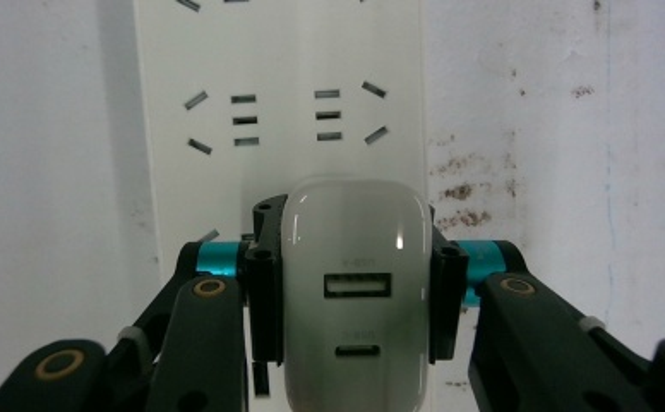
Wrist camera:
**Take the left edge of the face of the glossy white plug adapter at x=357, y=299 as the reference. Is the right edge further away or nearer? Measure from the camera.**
Further away.

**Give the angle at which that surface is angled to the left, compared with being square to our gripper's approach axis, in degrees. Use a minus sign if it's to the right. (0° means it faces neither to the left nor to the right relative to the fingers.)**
0

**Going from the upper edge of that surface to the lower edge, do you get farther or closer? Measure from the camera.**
Farther.

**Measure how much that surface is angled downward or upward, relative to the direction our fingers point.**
11 degrees up.

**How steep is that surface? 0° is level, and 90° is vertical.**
1 degree.

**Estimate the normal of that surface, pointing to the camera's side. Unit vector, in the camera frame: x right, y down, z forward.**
x=0.08, y=0.12, z=-0.99

